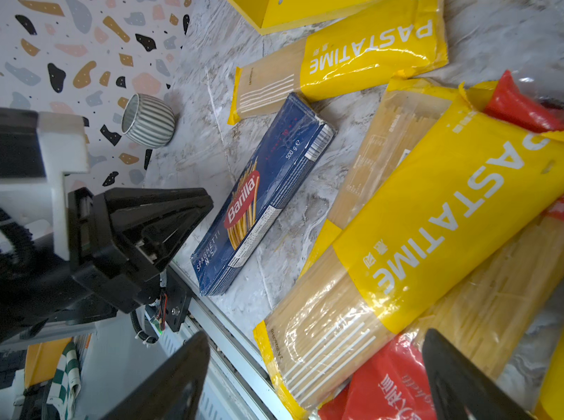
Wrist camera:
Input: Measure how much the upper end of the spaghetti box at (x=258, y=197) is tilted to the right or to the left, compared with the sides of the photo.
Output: to the right by 34°
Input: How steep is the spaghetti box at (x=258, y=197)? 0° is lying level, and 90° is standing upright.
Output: 0°
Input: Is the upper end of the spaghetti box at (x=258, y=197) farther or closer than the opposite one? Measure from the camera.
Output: closer
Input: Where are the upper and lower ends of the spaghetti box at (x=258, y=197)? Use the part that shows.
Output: (x=316, y=111) and (x=194, y=290)
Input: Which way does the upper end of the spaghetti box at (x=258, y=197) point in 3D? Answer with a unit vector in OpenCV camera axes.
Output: [0.57, -0.74, -0.36]
